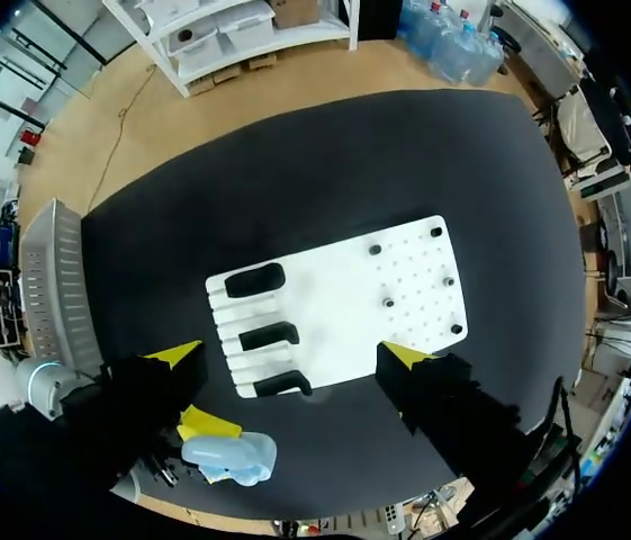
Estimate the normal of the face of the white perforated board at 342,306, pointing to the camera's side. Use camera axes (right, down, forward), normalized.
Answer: [-0.03, -0.02, -1.00]
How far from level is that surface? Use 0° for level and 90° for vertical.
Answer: 0 degrees
